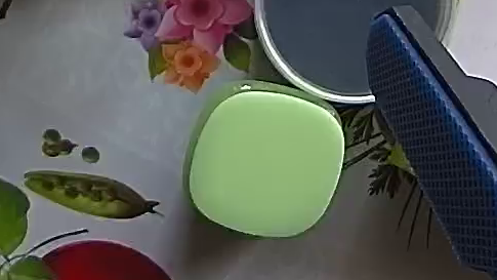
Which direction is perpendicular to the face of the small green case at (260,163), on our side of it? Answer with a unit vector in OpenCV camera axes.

[0.02, 0.07, -1.00]

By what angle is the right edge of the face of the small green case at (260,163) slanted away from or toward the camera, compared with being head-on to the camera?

2° away from the camera

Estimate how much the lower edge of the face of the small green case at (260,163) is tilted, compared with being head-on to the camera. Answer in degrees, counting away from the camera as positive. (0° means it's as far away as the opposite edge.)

6

